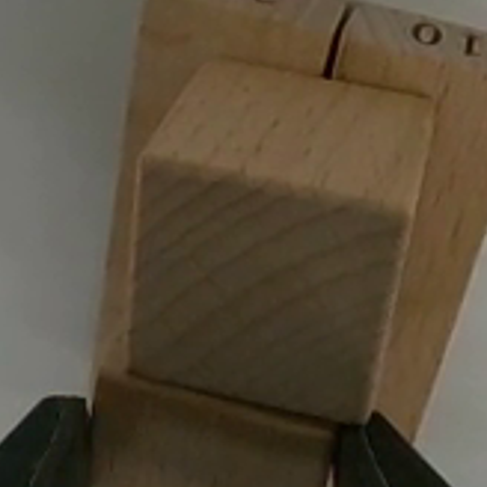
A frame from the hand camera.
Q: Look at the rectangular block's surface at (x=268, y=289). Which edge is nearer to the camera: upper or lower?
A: upper
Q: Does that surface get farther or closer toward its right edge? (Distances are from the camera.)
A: closer
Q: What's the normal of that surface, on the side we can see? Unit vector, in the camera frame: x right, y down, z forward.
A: x=-0.22, y=0.42, z=-0.88
